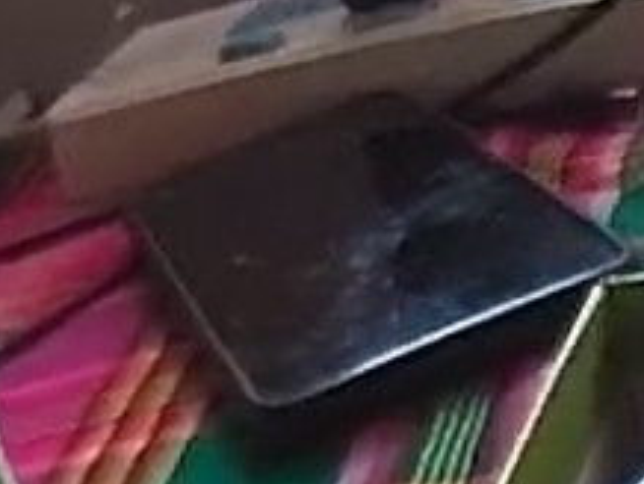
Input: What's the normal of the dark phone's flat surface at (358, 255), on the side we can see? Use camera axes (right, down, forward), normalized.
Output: [-0.27, -0.90, -0.35]
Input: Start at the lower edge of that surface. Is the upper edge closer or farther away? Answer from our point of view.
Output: Farther away
